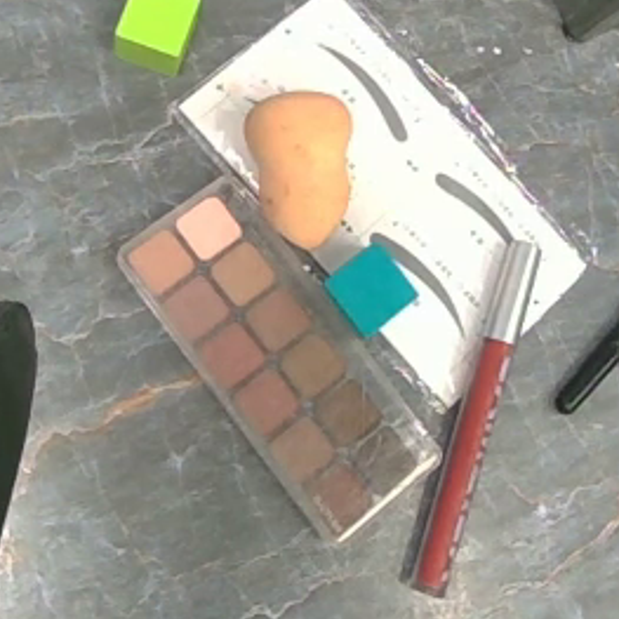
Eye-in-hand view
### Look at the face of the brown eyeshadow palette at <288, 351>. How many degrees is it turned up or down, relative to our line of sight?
4° up

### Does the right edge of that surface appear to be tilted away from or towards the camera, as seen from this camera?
away from the camera

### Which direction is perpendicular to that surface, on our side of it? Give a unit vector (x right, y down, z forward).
x=0.17, y=-0.11, z=-0.98

